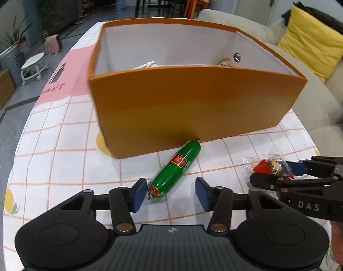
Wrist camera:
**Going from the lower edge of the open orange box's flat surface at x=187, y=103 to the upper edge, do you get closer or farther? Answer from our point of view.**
closer

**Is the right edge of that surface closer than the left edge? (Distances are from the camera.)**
nope

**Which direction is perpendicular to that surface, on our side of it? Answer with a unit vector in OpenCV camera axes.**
(0.29, 0.77, -0.57)

